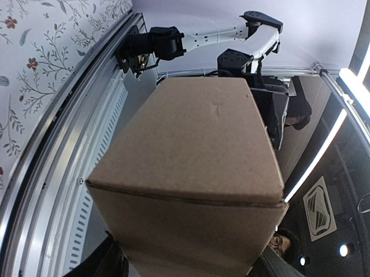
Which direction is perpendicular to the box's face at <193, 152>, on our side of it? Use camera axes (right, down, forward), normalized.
(-0.05, -0.82, -0.57)
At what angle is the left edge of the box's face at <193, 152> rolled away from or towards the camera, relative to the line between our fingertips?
3° away.
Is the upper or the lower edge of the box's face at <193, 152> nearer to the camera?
Lower.
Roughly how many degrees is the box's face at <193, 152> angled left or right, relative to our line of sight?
2° left.
